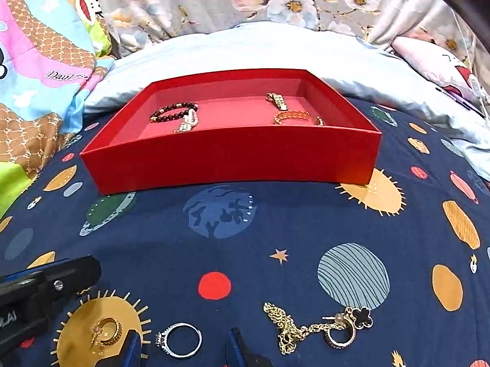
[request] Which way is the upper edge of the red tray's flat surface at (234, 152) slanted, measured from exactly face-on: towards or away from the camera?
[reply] Towards.
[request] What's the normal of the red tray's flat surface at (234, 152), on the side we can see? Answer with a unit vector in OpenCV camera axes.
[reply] x=0.01, y=0.62, z=-0.79
